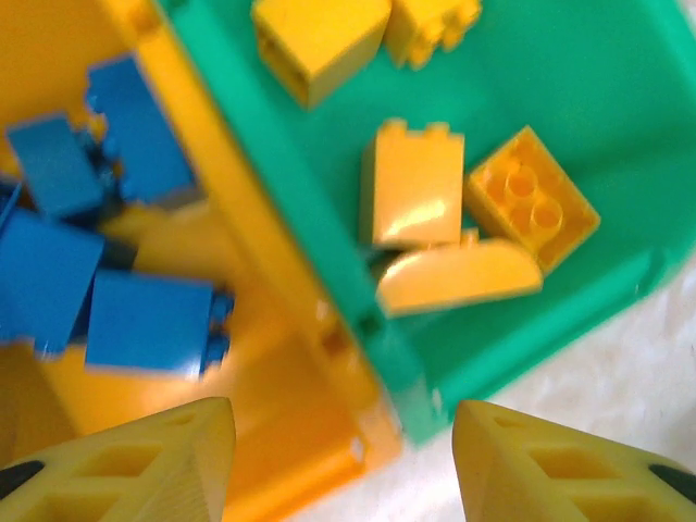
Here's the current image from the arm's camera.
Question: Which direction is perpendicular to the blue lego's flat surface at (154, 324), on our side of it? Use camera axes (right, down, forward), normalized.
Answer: [0.11, 0.00, -0.99]

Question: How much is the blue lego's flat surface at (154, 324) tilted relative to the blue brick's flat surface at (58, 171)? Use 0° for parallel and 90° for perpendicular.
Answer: 5°.

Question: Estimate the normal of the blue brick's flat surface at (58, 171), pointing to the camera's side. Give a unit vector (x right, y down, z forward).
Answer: [0.18, -0.05, -0.98]

